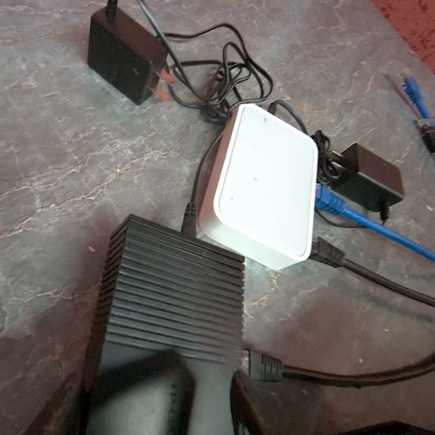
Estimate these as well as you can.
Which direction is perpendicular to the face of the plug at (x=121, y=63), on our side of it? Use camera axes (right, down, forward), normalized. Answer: [-0.36, 0.67, -0.65]
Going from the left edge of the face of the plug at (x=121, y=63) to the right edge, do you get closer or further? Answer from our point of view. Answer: closer
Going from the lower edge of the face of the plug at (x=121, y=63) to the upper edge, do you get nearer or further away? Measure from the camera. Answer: nearer
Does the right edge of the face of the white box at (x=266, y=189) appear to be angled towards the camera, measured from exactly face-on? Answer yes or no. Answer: no
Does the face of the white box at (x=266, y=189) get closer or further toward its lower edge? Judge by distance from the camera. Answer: closer
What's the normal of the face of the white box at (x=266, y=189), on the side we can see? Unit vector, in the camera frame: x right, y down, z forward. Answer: [0.44, -0.42, -0.79]
